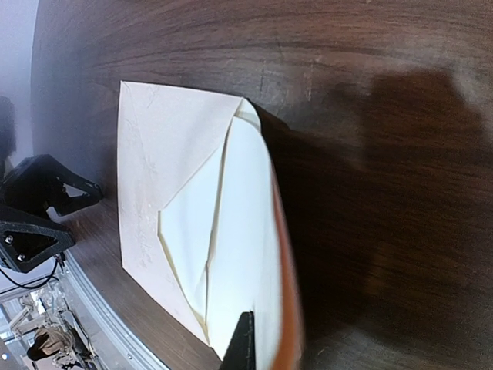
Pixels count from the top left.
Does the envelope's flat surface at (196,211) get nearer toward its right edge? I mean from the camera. yes
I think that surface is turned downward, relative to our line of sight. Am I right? yes
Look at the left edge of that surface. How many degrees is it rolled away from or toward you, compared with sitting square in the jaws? 38 degrees away
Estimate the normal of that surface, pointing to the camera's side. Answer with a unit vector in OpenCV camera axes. [-0.64, 0.19, -0.75]
